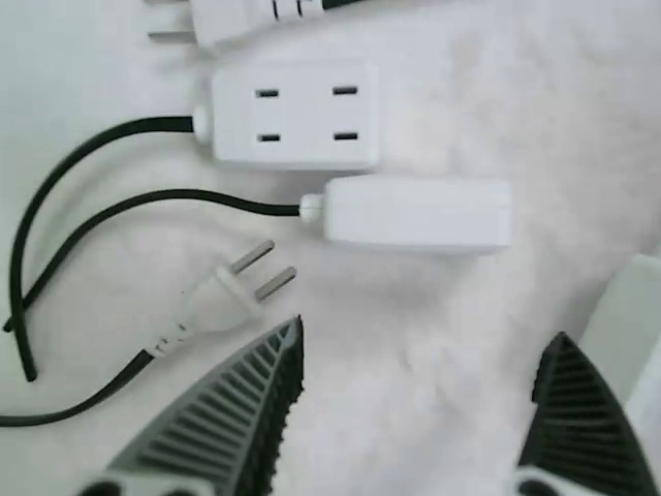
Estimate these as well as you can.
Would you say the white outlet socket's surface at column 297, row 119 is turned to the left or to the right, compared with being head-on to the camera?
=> Left.
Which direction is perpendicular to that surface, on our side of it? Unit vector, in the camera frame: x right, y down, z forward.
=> (-0.12, 0.16, -0.98)
